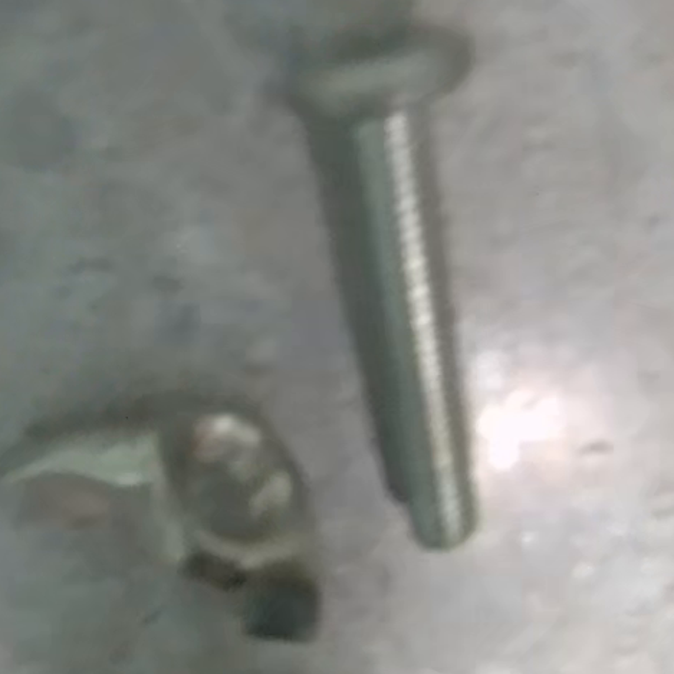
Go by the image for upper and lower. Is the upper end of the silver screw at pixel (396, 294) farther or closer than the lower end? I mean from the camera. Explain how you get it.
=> Ends: upper (351, 38); lower (441, 549)
Axis, lower to upper (right, down, forward): (-0.19, -0.90, -0.39)
Result: Closer
